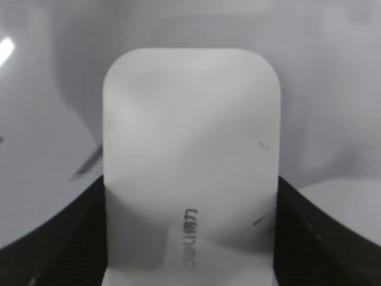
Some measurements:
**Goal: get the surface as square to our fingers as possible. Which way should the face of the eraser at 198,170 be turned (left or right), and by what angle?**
turn it 3° right

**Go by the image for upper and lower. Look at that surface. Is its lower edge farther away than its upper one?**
yes

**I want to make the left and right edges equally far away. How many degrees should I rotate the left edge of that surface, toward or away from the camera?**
0°

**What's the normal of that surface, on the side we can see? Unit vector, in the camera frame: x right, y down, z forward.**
x=-0.02, y=0.12, z=-0.99

